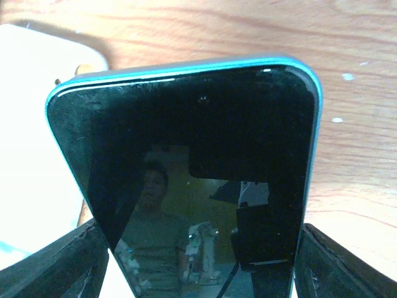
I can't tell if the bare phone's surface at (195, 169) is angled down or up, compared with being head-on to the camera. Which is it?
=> down
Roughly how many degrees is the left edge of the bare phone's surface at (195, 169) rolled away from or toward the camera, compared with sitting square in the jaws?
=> away from the camera by 3 degrees
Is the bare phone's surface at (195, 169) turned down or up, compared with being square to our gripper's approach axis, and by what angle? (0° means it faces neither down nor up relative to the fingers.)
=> down by 3 degrees
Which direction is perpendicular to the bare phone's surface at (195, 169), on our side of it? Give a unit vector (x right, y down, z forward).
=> [-0.06, 0.52, -0.85]
